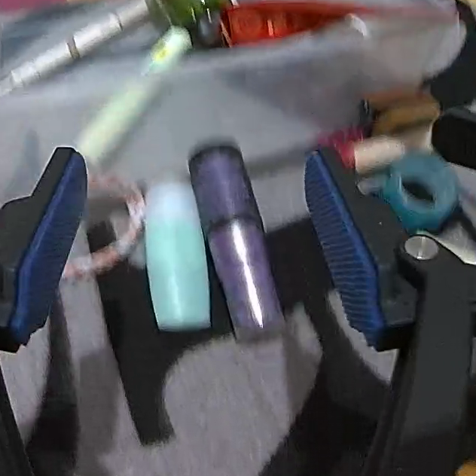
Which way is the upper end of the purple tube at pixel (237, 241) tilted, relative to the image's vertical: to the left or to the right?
To the left

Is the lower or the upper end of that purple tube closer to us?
The lower end

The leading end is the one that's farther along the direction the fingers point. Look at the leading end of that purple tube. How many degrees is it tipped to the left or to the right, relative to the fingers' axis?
13° to the left

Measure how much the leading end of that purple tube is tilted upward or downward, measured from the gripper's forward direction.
29° upward

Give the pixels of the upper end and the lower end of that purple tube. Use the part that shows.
(211, 147) and (262, 334)

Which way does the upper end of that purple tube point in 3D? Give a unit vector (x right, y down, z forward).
[-0.25, -0.91, 0.33]

